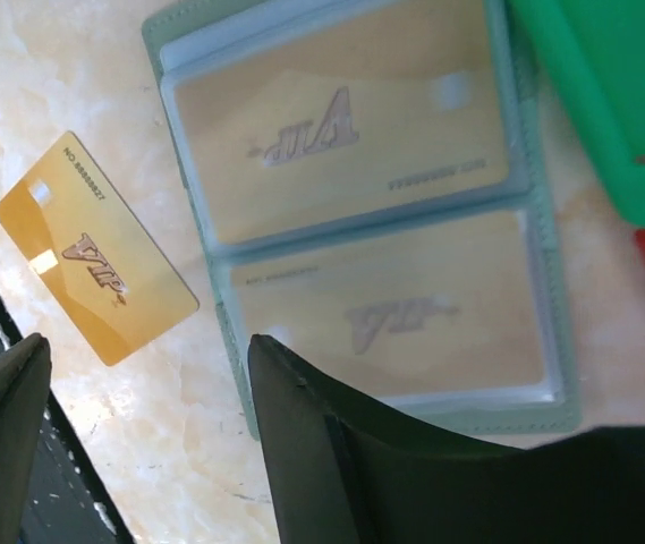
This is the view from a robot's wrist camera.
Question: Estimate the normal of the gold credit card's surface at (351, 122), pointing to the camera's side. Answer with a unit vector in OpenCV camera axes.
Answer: [-0.02, 0.25, -0.97]

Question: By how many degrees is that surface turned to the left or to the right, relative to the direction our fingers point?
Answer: 23 degrees to the left.

